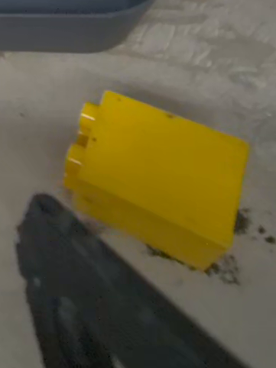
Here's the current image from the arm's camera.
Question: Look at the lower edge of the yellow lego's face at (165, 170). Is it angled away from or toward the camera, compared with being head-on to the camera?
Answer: Toward the camera

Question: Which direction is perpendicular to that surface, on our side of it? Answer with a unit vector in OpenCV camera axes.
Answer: (0.15, -0.29, -0.94)

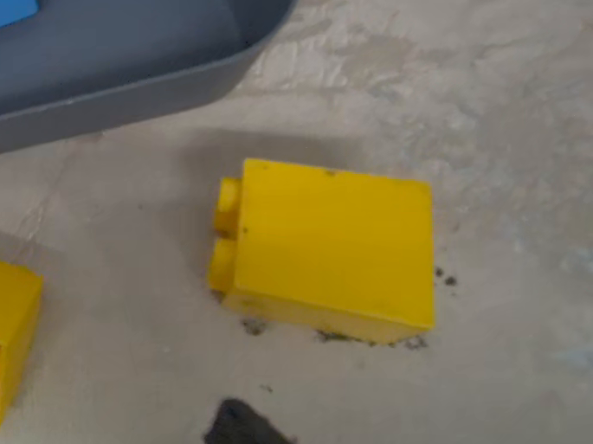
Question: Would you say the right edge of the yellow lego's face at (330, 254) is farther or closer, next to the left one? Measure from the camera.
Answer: Farther

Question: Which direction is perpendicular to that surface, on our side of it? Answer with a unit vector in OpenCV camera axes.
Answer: (0.19, -0.26, -0.95)

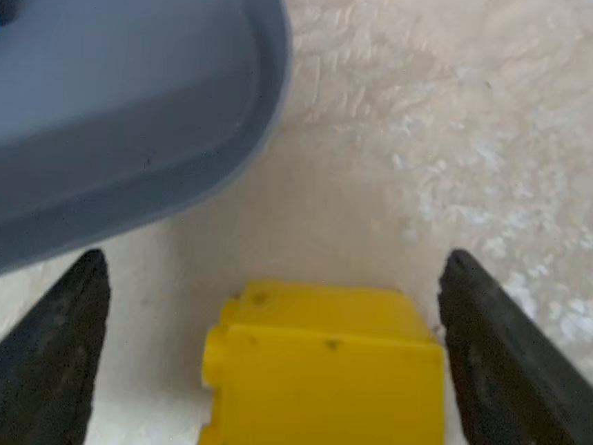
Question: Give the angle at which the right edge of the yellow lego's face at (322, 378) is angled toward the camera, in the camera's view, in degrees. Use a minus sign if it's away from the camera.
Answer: -2

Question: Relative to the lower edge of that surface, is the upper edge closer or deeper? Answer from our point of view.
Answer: Closer

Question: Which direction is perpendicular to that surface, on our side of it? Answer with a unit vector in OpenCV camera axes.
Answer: (-0.01, 0.13, -0.99)

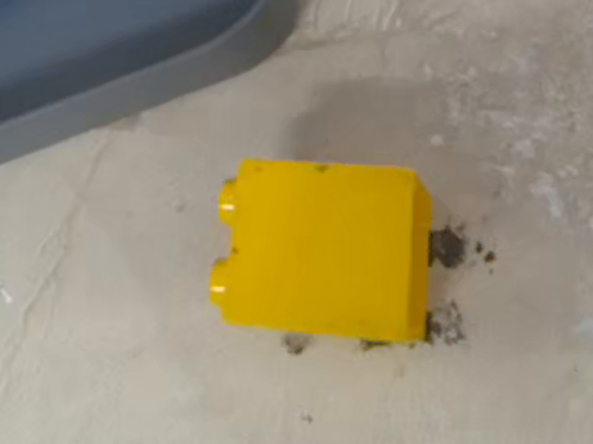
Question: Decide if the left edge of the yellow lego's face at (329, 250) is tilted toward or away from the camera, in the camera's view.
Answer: Away from the camera

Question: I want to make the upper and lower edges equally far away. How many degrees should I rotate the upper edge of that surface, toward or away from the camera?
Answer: Turn it 4 degrees toward the camera

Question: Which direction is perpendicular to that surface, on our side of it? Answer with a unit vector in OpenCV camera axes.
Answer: (-0.24, -0.10, -0.97)

